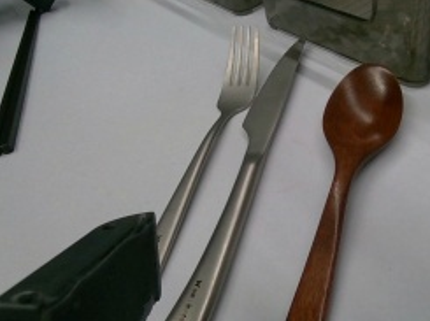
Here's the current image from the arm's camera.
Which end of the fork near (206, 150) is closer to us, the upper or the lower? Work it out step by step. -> Ends: upper (263, 34); lower (149, 266)
Axis, lower to upper (right, down, forward): (0.33, -0.72, 0.61)
Result: The lower end.
